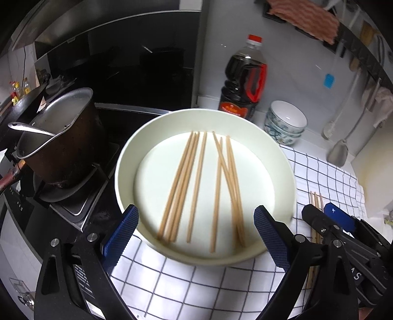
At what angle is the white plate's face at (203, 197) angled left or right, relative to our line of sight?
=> 8 degrees right.
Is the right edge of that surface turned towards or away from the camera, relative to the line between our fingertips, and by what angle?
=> 5 degrees away.
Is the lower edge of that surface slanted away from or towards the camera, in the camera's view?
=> Towards.
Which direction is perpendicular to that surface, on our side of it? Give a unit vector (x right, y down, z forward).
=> x=0.10, y=-0.63, z=-0.77
